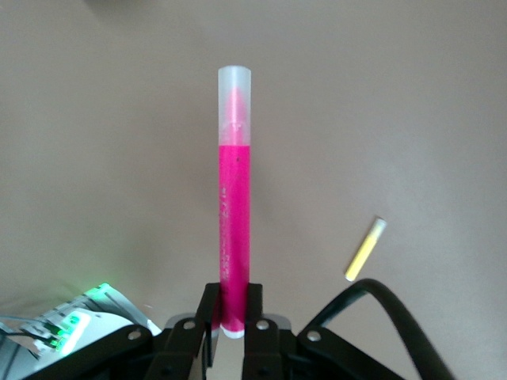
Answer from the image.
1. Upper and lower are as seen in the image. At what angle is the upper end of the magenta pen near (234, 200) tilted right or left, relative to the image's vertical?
0°.
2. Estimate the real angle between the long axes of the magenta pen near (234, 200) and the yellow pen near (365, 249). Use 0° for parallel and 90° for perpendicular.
26°.
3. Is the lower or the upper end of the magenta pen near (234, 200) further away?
Lower.
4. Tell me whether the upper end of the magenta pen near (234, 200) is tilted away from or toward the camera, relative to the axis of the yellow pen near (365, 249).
Away.
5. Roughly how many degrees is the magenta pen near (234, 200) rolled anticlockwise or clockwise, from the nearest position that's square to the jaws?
Clockwise by 2°.
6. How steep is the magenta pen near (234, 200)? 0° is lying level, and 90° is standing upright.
22°.
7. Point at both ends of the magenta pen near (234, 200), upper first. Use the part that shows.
(235, 66) and (233, 338)
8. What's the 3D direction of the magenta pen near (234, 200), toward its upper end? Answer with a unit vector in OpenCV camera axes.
(0.01, -1.00, -0.09)
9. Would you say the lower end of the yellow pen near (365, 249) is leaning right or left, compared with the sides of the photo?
Left.
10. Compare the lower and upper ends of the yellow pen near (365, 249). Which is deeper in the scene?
Lower.
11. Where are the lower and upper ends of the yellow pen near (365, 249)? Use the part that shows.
(347, 280) and (382, 219)
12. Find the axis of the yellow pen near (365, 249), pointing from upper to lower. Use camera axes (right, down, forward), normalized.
(-0.29, 0.85, 0.43)
